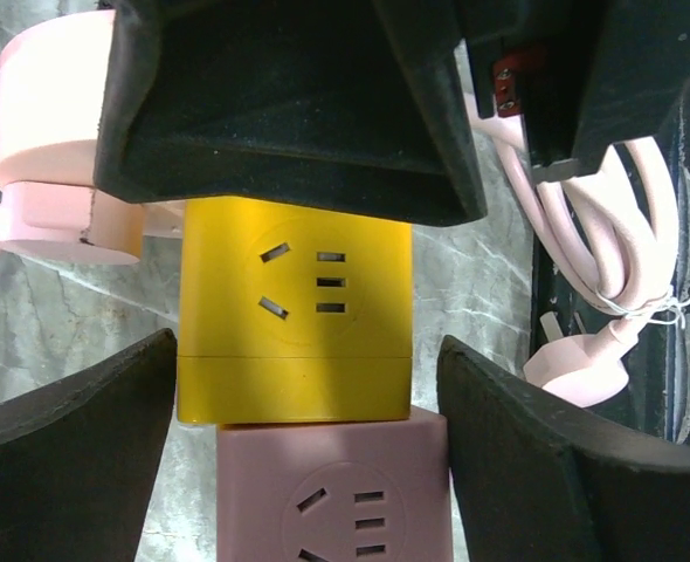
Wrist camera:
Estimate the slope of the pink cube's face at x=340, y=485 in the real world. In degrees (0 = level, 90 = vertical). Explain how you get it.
Normal (right, down, forward): [0.23, -0.07, -0.97]
Up: [0.20, -0.03, -0.98]
Result: 3°
